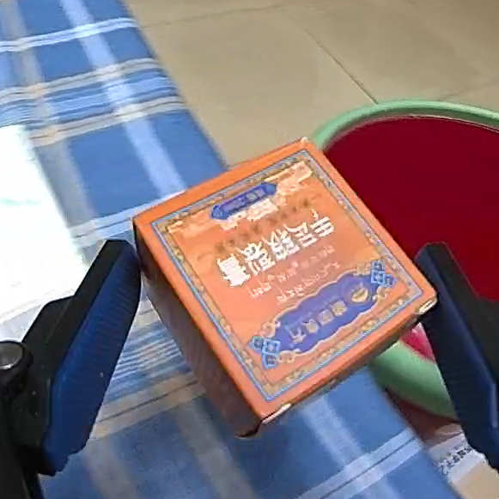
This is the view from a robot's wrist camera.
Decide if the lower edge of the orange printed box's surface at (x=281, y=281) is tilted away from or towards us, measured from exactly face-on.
towards

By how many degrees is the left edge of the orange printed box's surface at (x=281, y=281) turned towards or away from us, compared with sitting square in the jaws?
towards by 7 degrees

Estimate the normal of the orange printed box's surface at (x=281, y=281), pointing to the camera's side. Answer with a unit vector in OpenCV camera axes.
(0.08, -0.38, -0.92)

